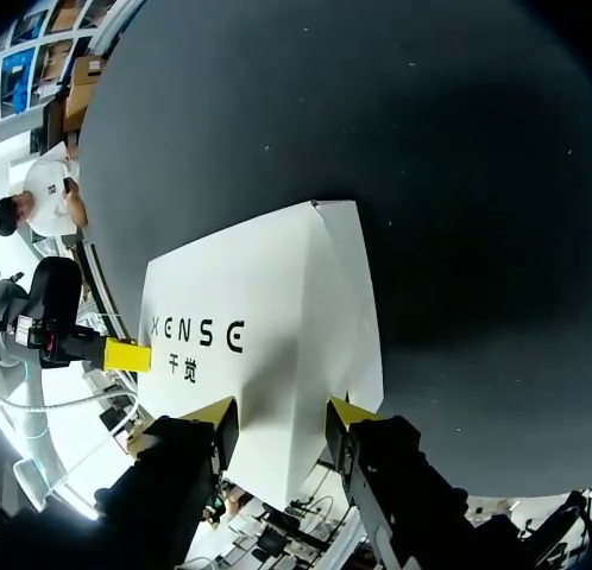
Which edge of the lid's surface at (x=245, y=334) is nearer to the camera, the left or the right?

The right edge.

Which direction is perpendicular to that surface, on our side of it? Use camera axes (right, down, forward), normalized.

(-0.62, -0.13, -0.78)

